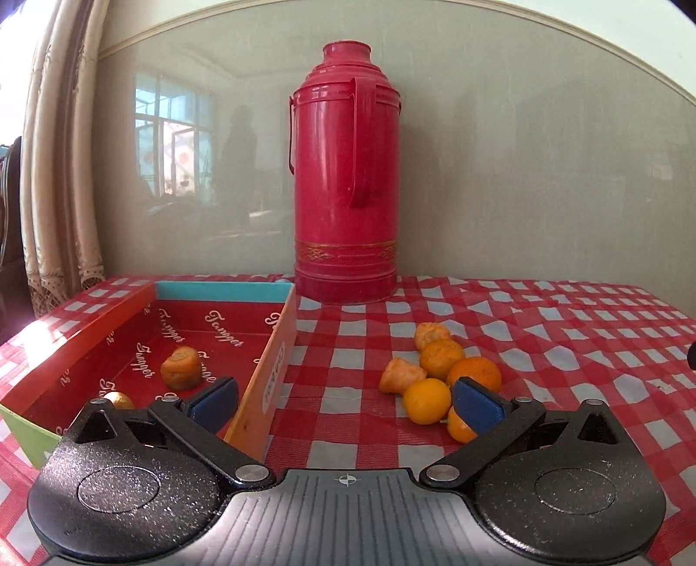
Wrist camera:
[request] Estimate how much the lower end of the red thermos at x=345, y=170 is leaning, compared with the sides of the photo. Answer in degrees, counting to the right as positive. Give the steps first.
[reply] Ends: lower x=346, y=304; upper x=344, y=40
Result: 0
